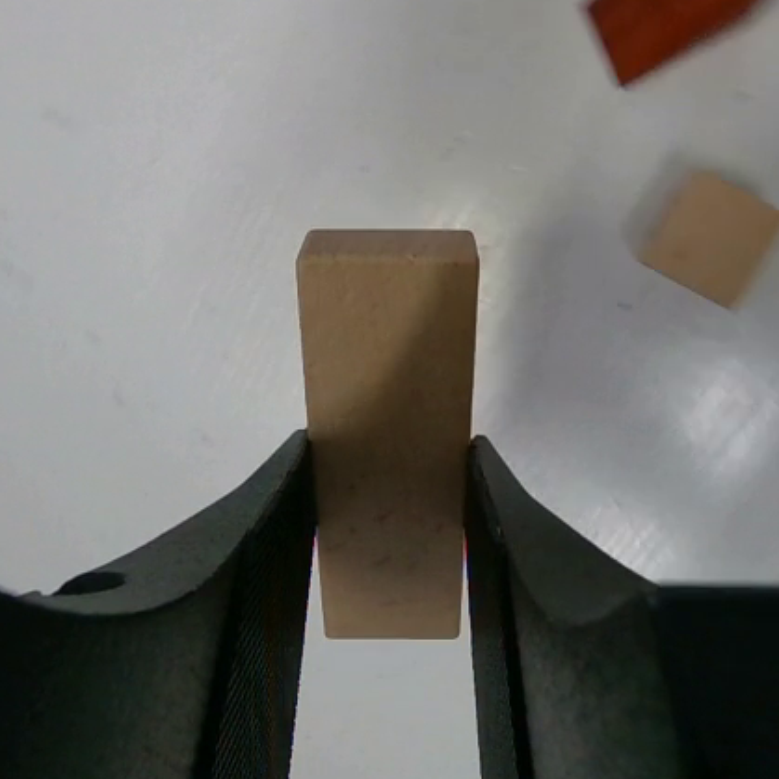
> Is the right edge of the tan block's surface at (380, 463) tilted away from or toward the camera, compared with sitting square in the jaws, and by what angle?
Away by 2 degrees.
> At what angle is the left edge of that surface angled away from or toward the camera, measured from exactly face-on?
Away by 2 degrees.
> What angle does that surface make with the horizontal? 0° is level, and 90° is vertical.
21 degrees.
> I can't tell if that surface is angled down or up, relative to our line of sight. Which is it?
Down.
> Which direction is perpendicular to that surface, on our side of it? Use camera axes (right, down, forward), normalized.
(-0.02, 0.46, -0.89)
